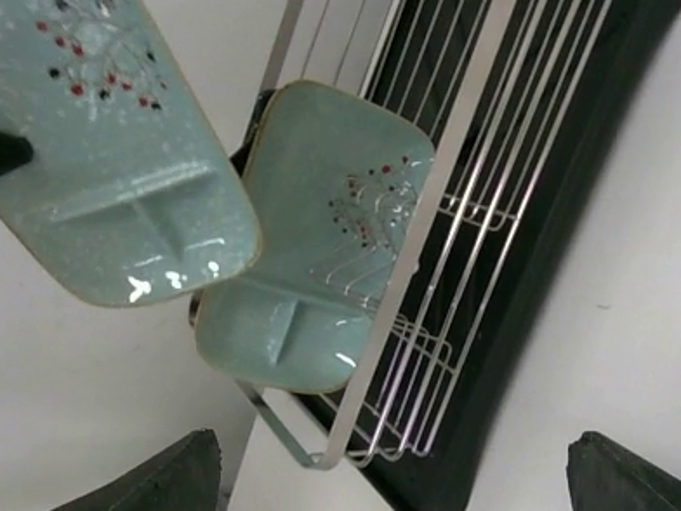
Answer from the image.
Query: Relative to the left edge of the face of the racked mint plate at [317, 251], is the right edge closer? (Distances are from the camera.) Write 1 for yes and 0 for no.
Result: 0
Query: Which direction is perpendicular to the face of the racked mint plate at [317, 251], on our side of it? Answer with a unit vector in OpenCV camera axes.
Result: x=0.24, y=-0.03, z=-0.97
